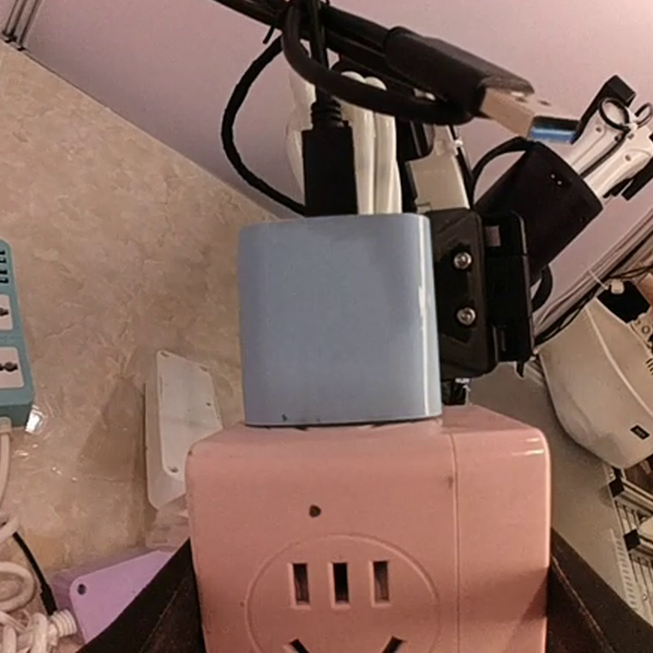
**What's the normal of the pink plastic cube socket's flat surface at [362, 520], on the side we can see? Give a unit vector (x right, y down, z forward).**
[-0.05, -0.10, -0.99]

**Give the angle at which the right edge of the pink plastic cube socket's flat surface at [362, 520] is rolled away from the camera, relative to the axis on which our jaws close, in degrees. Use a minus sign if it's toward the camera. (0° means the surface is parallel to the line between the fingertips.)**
2

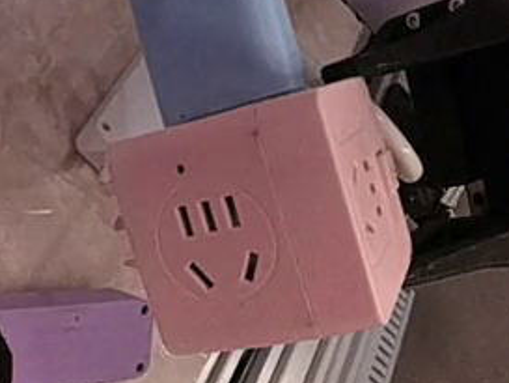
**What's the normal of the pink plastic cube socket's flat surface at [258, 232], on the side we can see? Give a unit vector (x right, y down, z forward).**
[-0.31, 0.22, -0.92]

